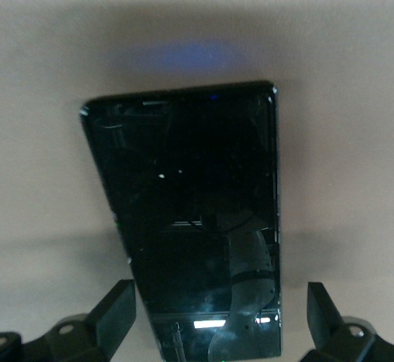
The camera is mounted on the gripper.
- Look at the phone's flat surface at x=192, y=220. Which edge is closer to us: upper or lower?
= the upper edge
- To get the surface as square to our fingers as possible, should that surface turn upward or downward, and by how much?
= turn it upward by 20°
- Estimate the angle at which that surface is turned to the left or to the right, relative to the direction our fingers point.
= to the right by 3°
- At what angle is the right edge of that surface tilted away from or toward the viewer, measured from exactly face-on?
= toward the viewer by 6°
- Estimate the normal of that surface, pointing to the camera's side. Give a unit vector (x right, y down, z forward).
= (-0.07, 0.45, -0.89)
